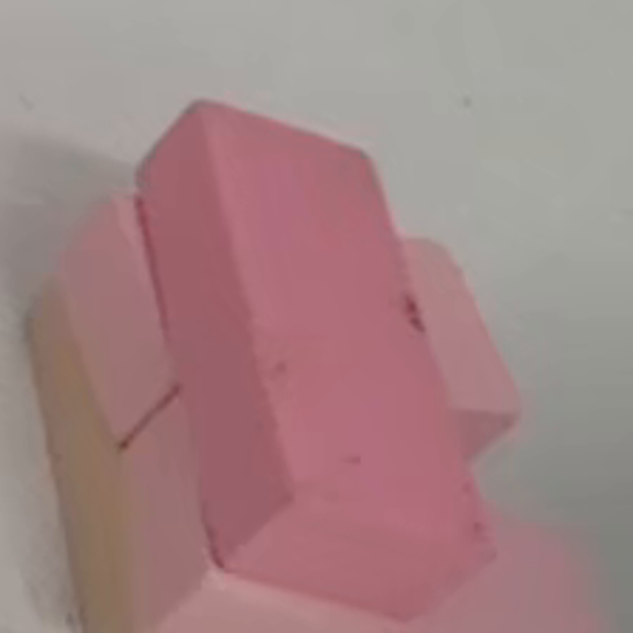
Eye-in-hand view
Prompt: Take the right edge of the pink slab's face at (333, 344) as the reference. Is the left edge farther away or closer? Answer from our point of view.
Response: Closer

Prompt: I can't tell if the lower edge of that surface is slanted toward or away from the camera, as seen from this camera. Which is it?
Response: Toward the camera

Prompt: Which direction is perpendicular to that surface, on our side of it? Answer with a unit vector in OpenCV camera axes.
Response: (0.60, -0.58, -0.55)

